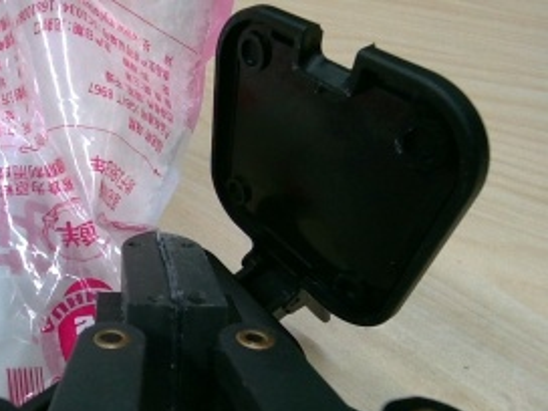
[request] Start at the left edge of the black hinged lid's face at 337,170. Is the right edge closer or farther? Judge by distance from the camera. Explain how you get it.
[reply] Normal (right, down, forward): x=-0.75, y=0.42, z=-0.52
Result: closer
